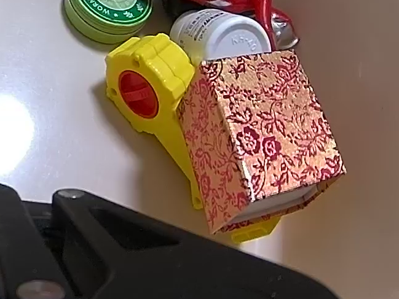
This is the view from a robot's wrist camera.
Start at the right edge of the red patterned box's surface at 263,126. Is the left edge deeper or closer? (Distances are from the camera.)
Closer
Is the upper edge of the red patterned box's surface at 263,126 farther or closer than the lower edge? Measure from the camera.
Farther
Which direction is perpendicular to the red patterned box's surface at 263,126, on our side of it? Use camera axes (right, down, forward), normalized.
(0.45, -0.34, -0.83)
